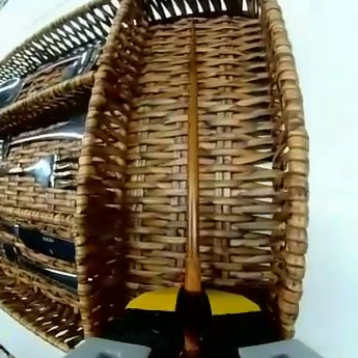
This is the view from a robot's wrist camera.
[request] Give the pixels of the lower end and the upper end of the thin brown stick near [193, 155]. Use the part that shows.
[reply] [193, 293] and [192, 20]
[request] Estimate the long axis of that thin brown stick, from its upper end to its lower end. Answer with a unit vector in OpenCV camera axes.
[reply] (-0.01, 0.98, -0.18)
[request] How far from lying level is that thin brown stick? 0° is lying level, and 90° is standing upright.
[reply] 3 deg.
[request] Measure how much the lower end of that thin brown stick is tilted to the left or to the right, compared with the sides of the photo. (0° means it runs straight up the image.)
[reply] 0 deg.
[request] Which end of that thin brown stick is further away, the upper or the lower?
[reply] Upper.
